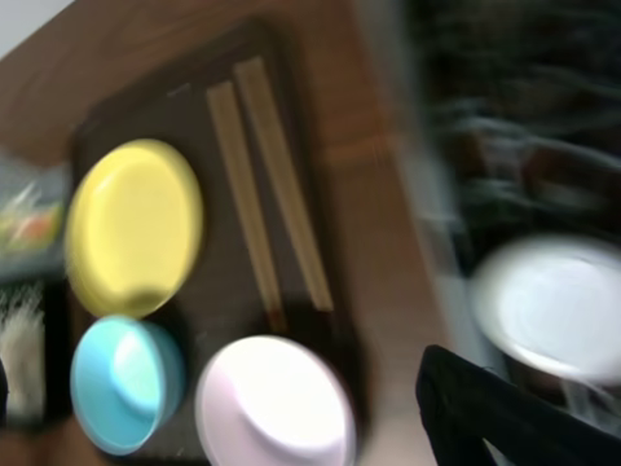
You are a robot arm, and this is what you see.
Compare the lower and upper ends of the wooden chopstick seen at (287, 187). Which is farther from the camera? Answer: upper
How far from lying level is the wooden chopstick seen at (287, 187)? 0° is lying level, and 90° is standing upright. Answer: 1°
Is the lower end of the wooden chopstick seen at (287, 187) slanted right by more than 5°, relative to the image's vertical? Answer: yes
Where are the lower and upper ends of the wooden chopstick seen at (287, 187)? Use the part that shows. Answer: (327, 311) and (246, 60)
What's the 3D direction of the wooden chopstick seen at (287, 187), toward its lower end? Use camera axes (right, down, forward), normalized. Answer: (0.30, 0.93, -0.20)
